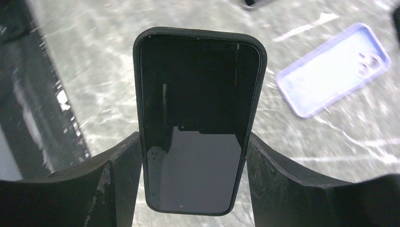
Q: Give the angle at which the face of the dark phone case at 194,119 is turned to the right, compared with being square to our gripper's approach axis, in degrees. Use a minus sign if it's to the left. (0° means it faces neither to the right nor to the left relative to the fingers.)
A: 0
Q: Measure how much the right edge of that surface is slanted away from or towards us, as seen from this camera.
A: 3 deg towards us.
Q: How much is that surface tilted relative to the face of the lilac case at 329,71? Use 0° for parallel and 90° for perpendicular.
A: 25 deg.
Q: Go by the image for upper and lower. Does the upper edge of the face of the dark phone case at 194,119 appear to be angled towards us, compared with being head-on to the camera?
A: Yes.
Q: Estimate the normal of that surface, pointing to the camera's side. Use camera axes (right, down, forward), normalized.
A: x=-0.02, y=0.46, z=-0.89
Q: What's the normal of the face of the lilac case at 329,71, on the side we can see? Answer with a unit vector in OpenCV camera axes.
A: x=-0.07, y=0.04, z=-1.00
